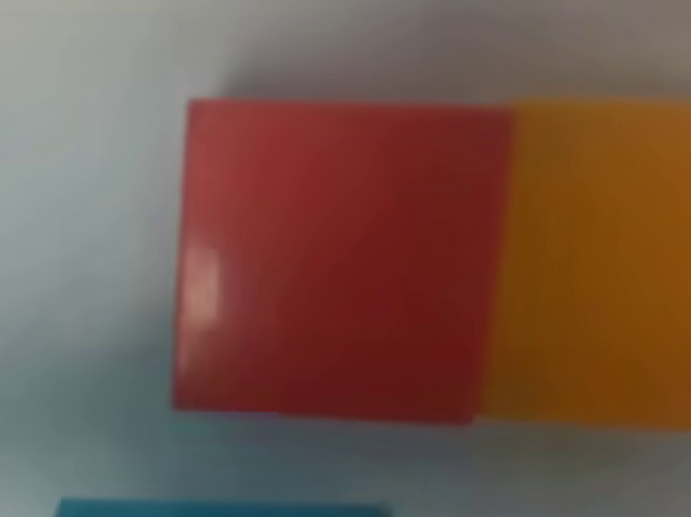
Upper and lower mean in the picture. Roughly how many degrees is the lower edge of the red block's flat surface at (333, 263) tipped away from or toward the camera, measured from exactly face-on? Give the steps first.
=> Normal (right, down, forward): x=0.04, y=0.06, z=-1.00
Result: 4° away
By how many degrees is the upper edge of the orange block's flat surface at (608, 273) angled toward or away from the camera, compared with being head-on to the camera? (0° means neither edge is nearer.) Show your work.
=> Normal (right, down, forward): x=0.02, y=0.08, z=-1.00
Result: 6° toward
